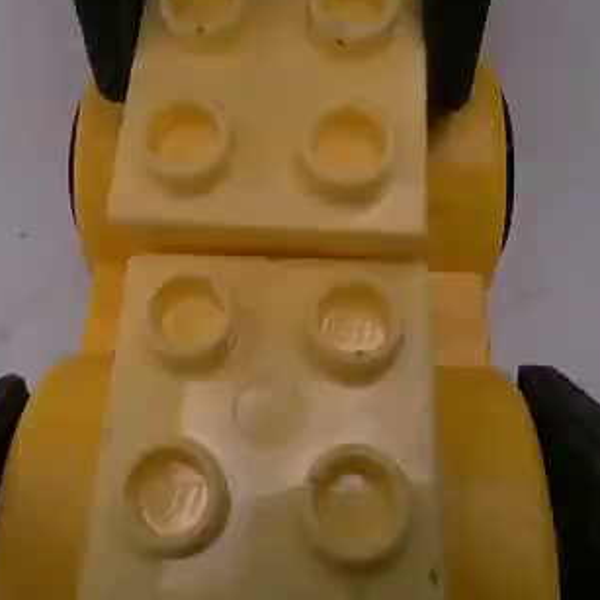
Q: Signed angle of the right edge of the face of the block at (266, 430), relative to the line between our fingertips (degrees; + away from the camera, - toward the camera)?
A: -1
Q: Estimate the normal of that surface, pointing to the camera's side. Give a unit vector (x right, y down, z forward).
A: (0.02, -0.28, -0.96)
